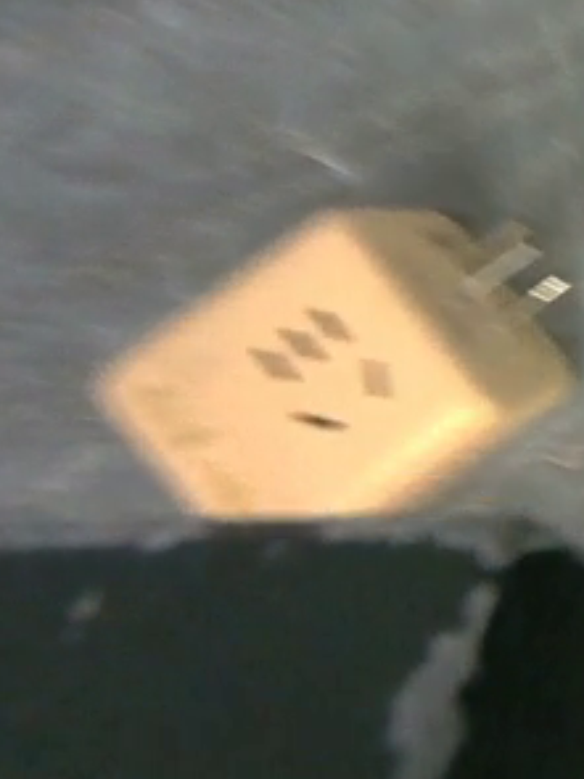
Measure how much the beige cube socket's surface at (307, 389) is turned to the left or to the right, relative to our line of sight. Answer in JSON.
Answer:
{"direction": "left", "degrees": 28}
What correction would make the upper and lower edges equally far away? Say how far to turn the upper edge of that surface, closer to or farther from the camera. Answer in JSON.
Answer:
{"turn": "farther", "degrees": 7}
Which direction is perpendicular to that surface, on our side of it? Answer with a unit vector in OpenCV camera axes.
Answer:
(-0.47, 0.11, -0.87)
